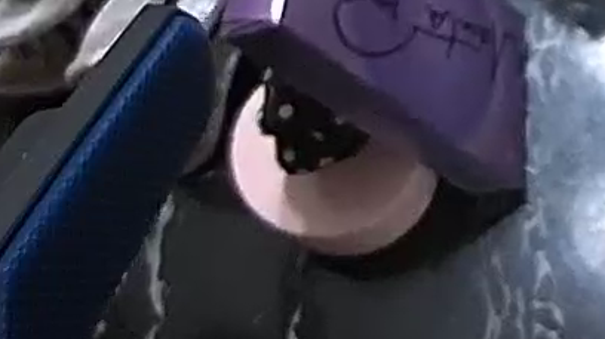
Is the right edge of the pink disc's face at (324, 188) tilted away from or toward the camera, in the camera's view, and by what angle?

16 degrees toward

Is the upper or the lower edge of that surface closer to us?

lower

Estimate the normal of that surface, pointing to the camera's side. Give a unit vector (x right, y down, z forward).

x=-0.28, y=-0.32, z=-0.90

